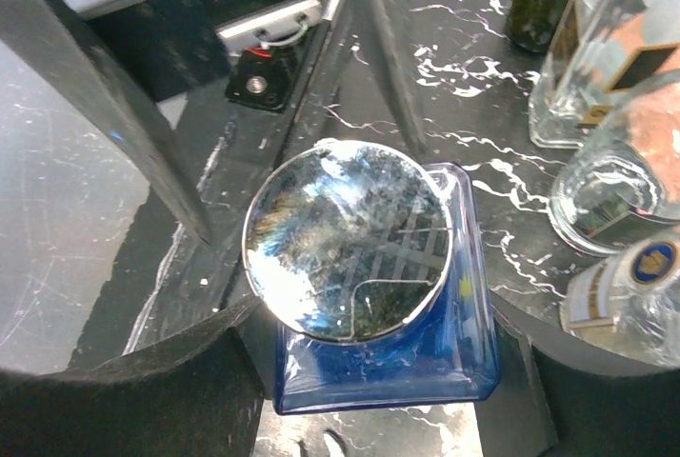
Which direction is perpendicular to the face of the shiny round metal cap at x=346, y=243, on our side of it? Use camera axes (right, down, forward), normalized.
(-0.12, -0.41, -0.90)
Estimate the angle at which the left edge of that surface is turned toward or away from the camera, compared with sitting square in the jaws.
3 deg away from the camera.
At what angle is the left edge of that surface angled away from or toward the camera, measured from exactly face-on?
7 deg away from the camera.
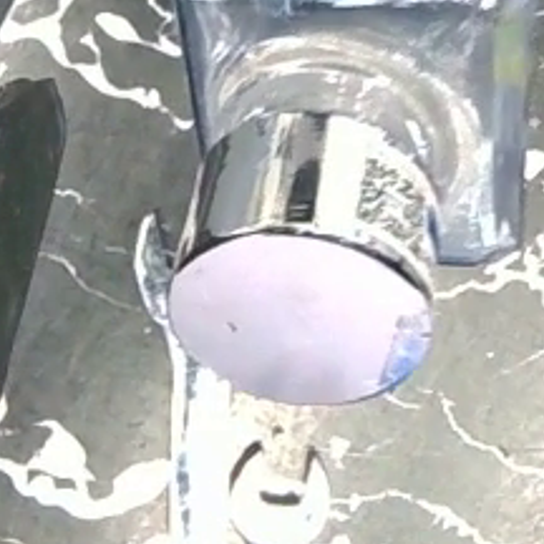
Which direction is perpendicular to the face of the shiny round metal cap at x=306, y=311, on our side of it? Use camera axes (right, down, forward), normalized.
(-0.15, 0.72, -0.68)
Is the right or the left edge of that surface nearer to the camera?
The right edge.
